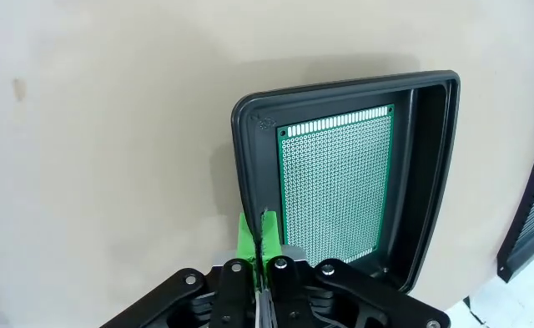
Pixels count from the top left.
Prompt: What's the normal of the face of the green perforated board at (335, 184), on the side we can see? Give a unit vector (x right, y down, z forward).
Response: [0.32, 0.40, -0.86]

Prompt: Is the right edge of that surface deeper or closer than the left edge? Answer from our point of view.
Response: deeper

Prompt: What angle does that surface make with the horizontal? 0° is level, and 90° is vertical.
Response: 2 deg

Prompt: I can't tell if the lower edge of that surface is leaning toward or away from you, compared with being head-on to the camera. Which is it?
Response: away

